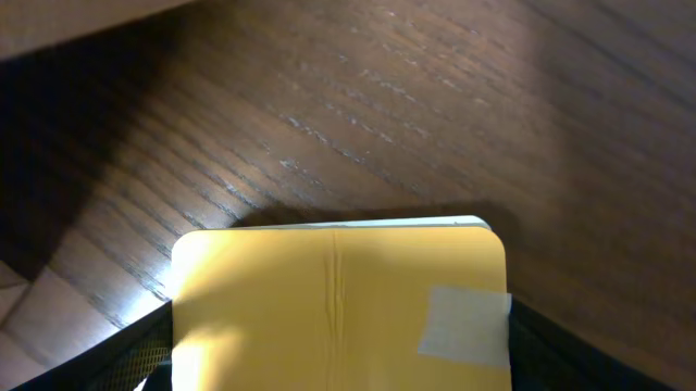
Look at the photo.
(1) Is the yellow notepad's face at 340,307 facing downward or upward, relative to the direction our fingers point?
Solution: upward
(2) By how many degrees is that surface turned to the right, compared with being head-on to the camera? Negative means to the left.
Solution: -2
